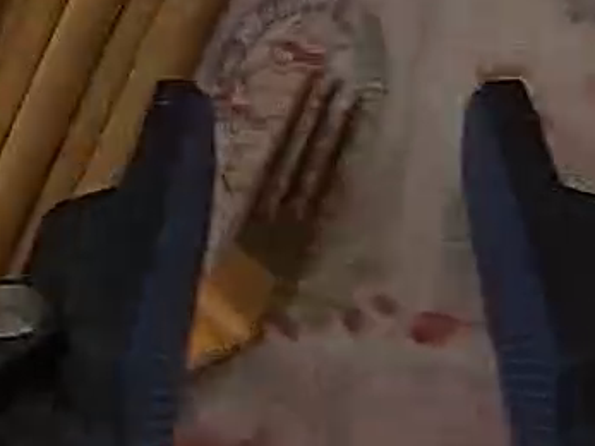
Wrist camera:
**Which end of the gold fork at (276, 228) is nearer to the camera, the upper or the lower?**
lower

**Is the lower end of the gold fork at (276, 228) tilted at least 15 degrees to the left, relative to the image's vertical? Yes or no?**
yes

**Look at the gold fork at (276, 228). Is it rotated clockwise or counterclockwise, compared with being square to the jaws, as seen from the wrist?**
CW

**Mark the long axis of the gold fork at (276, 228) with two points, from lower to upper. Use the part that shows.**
(207, 375) and (343, 80)

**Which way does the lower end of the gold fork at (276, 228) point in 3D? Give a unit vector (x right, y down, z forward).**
x=-0.40, y=0.90, z=-0.15

